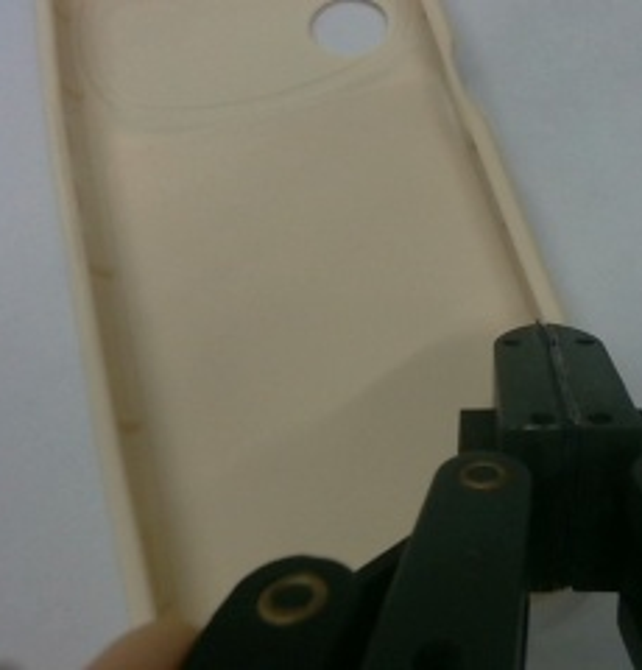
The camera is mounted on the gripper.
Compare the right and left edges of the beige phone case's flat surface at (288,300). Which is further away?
left
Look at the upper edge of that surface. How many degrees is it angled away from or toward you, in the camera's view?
away by 24°
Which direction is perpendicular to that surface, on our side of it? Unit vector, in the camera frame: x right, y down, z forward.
(-0.21, -0.34, -0.92)
